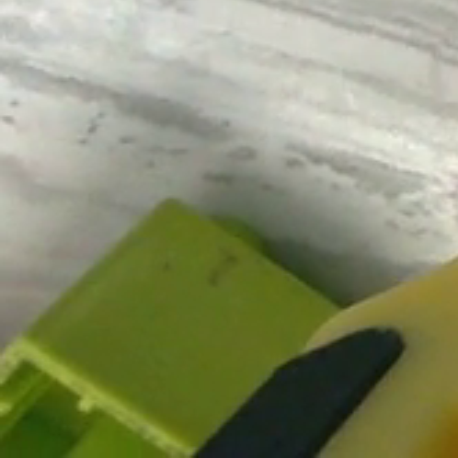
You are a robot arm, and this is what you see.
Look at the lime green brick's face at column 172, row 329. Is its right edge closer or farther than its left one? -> Farther.
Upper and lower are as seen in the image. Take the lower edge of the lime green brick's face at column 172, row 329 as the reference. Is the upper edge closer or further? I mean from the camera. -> Further.
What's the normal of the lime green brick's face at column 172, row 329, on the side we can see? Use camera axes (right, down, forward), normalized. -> (0.33, -0.46, -0.82)
